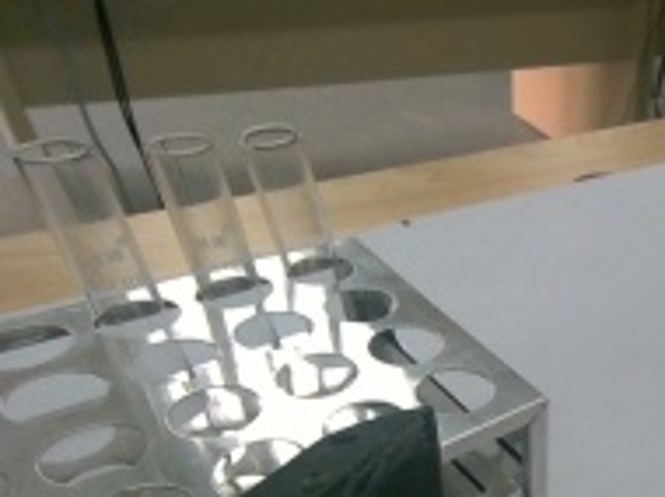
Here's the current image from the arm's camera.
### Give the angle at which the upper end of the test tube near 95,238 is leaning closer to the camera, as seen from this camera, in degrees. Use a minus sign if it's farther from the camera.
33

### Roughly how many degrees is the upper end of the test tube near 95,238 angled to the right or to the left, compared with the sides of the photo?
25 degrees left

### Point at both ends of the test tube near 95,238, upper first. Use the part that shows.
47,137 and 138,329

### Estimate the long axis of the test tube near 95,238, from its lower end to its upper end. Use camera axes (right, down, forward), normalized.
[-0.11, -0.81, -0.57]

